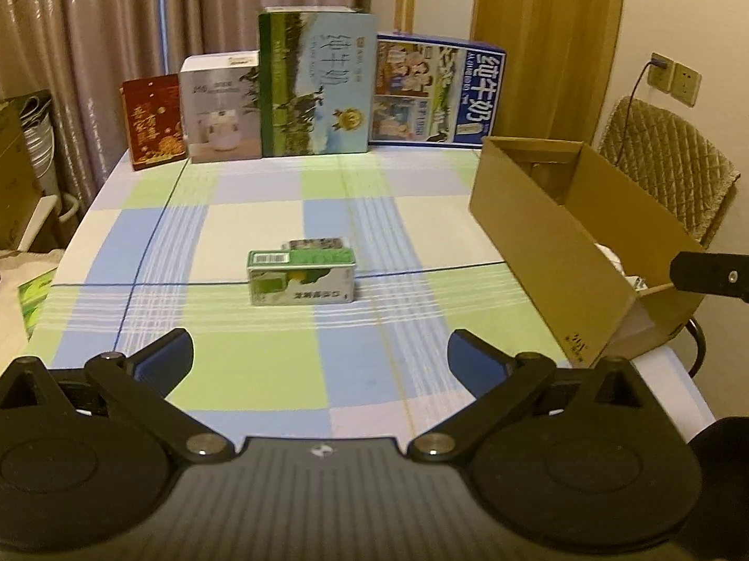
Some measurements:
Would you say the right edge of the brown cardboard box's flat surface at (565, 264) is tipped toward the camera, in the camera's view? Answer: yep
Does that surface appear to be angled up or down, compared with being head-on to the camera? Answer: down
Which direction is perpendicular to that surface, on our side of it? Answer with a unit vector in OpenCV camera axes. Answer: (-0.97, 0.12, -0.22)
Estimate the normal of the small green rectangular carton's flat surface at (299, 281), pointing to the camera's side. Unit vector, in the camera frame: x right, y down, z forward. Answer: (0.20, 0.61, -0.77)
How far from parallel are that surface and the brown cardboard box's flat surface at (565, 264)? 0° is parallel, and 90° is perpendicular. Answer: 87°
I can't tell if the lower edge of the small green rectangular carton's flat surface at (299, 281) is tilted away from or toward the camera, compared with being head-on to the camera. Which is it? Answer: away
